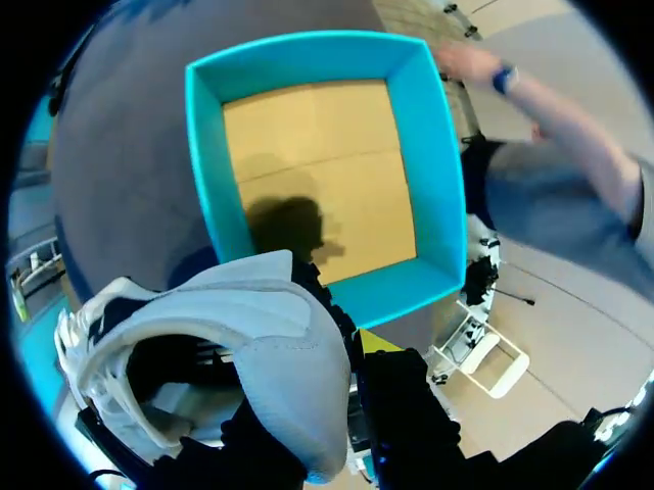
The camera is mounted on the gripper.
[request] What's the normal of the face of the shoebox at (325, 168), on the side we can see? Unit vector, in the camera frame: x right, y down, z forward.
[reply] (0.16, 0.26, -0.95)
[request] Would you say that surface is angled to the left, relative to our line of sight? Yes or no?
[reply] no
